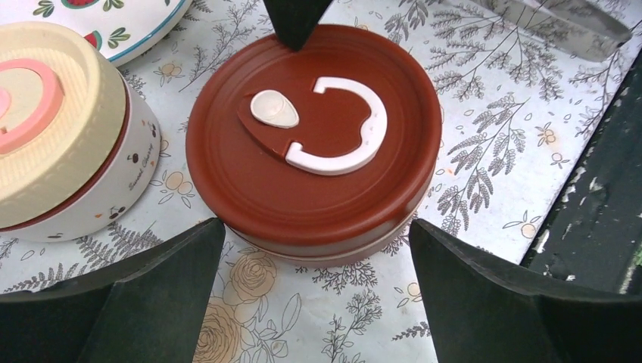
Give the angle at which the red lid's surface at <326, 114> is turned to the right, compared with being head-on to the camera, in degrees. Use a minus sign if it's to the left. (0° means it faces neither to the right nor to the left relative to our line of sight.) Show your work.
Normal (right, down, forward): x=-0.11, y=-0.37, z=-0.92
Result: -6
